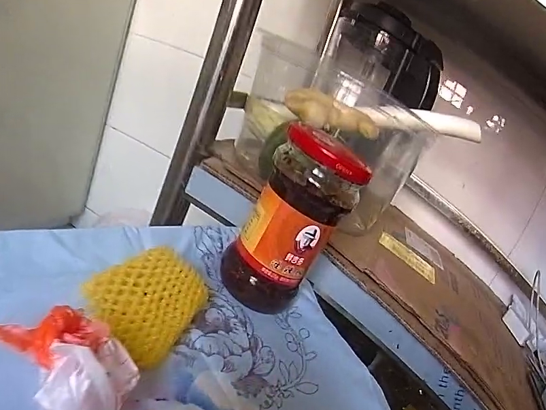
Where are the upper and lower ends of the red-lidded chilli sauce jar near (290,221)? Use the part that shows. (335,138) and (241,302)
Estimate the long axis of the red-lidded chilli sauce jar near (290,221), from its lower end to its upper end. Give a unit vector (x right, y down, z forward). x=0.47, y=-0.82, z=-0.34
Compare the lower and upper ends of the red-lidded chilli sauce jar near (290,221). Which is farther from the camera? the lower end
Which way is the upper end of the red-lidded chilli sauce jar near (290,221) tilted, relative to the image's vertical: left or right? right
